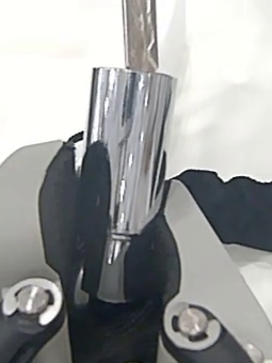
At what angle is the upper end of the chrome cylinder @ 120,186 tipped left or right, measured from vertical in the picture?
right by 5 deg
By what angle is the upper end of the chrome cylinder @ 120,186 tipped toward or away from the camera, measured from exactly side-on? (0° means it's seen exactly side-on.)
toward by 5 deg
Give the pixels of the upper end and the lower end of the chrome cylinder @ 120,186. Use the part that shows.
130,69 and 109,302
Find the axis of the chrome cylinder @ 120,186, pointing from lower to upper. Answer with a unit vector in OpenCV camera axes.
x=0.09, y=-0.99, z=-0.06
